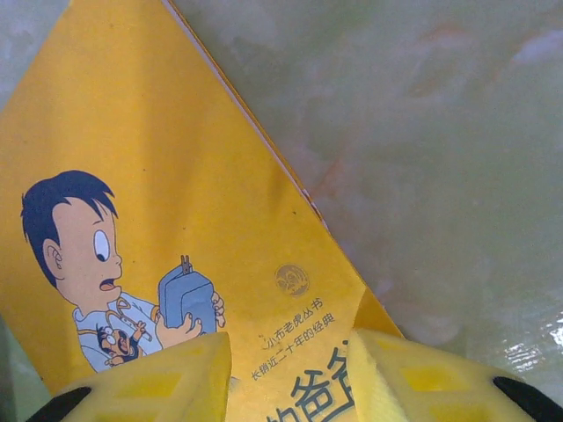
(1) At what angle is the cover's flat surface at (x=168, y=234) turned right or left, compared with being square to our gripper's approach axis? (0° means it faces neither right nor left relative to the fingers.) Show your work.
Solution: Normal (right, down, forward): [-0.32, 0.14, -0.94]
Fingers: [0.01, -0.42, 0.91]
Result: Left by 18 deg
